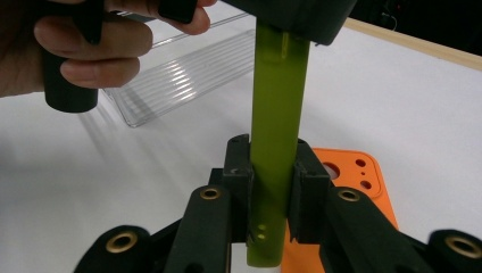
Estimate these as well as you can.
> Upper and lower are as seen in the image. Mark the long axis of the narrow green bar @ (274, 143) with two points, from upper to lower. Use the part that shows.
(285, 20) and (262, 267)
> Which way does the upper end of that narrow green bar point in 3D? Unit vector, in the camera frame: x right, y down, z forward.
x=0.05, y=-0.95, z=-0.30
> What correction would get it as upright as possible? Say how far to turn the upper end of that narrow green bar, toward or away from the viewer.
Turn it toward the viewer by 29°
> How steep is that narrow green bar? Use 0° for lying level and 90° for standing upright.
61°
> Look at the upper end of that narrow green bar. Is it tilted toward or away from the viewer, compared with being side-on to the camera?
Toward the viewer
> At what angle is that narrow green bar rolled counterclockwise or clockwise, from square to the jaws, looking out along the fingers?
Clockwise by 3°
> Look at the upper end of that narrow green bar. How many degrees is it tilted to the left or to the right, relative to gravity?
To the right by 1°
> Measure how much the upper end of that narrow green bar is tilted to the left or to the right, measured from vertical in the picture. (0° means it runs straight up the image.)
To the right by 6°
